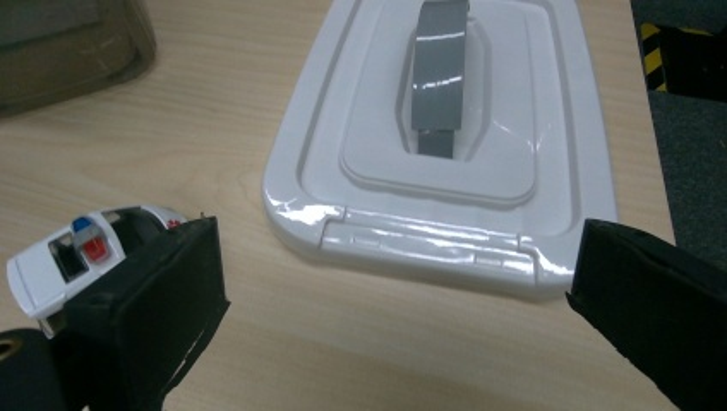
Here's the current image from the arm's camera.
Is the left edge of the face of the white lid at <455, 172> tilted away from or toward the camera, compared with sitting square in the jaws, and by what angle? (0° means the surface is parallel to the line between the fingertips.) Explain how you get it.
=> Normal (right, down, forward): [0.00, -0.53, -0.85]
Line between the fingertips: [1.00, 0.01, 0.01]
Result: 1 deg away from the camera
